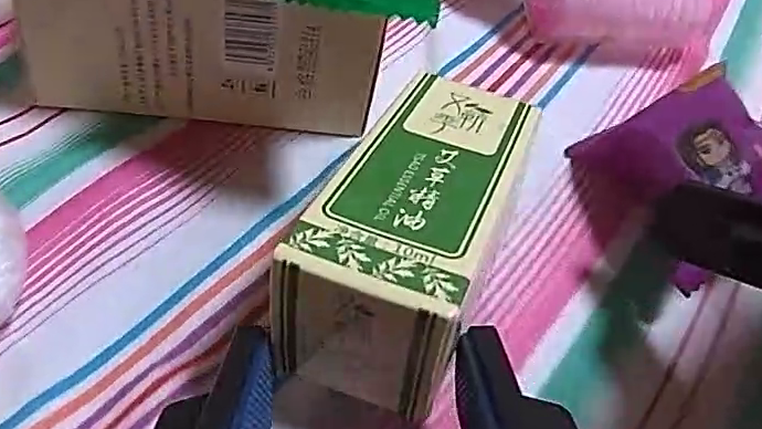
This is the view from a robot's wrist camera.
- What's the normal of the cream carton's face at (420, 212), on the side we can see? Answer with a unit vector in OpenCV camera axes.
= [0.08, -0.71, -0.70]
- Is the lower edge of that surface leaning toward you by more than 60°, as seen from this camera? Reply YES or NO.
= NO
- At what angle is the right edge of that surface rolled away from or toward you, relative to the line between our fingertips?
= Away from me by 3°.
